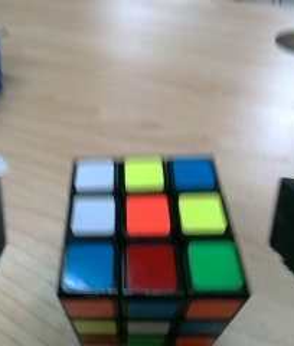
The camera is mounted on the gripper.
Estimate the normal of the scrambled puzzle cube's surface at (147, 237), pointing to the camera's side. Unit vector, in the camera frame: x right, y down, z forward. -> (0.02, -0.67, -0.74)
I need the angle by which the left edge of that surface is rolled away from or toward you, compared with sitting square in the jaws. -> away from me by 4 degrees
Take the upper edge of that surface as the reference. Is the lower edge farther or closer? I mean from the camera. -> closer
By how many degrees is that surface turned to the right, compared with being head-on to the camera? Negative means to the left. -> 2
